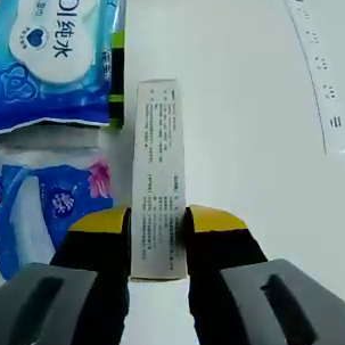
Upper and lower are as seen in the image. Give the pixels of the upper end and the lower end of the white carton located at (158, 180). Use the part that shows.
(160, 80) and (157, 279)
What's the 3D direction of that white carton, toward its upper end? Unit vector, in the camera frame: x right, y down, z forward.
x=-0.01, y=-0.95, z=0.30
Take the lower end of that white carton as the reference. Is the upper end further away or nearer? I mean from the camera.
Further away.
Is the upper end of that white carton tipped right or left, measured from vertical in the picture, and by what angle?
1° right.
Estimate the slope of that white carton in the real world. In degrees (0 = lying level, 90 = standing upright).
17°.
